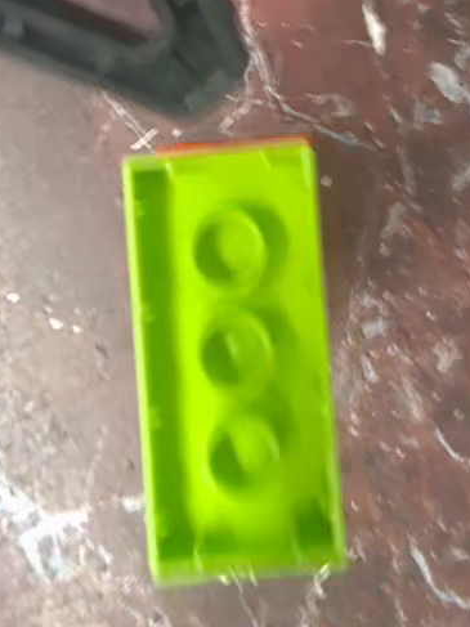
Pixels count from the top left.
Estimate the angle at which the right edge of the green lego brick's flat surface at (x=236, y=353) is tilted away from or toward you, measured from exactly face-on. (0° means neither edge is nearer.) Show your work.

Normal (right, down, forward): x=-0.05, y=0.22, z=-0.97
Result: Toward by 3°

